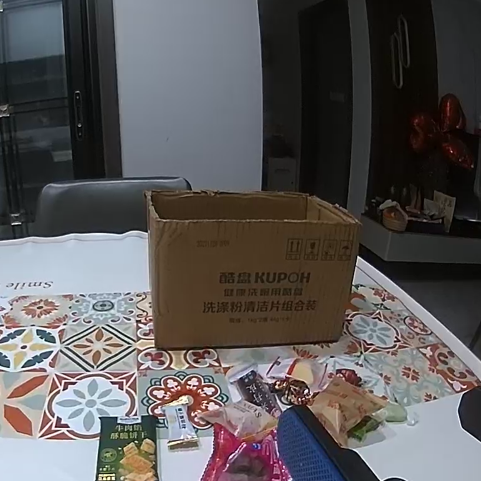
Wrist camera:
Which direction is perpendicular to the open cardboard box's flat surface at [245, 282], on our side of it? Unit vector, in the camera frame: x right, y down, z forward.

[0.24, 0.34, -0.91]

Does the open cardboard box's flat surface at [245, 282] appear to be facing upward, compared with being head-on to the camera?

No

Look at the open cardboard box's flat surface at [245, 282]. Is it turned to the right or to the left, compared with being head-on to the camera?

Right

